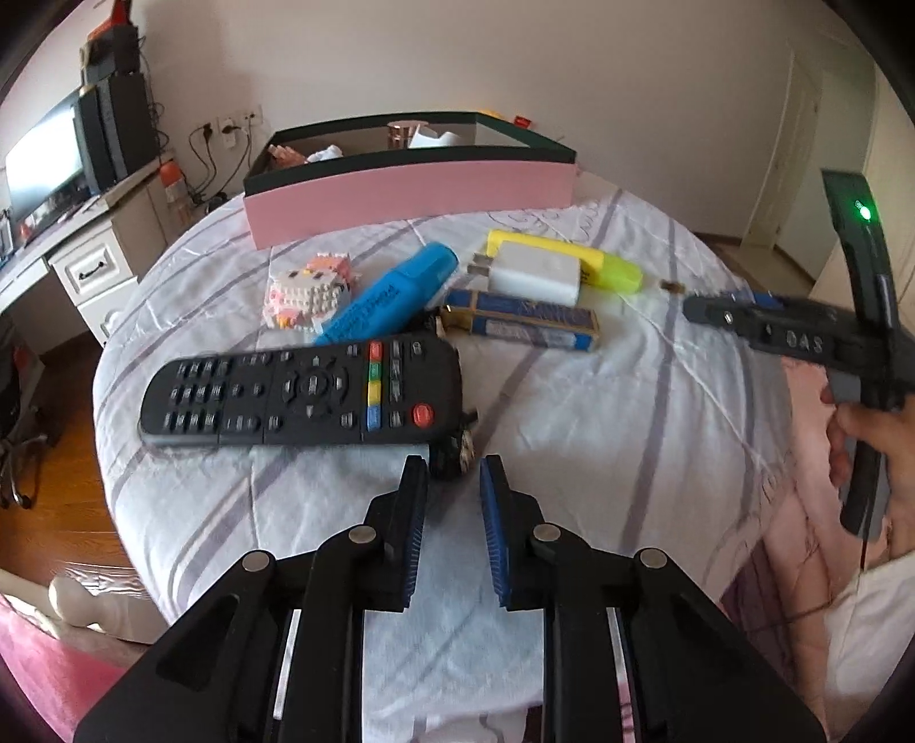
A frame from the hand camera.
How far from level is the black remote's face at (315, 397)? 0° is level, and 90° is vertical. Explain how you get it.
Normal (right, down, forward): [0.02, -0.50, -0.86]
Up: [0.05, -0.65, -0.76]
Result: 11 degrees

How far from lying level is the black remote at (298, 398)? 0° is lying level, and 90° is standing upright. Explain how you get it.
Ends: right (463, 385); left (138, 408)
Axis, left to right (right, down, forward): [1.00, -0.08, 0.06]
Up: [0.05, -0.65, -0.76]
Result: 3 degrees

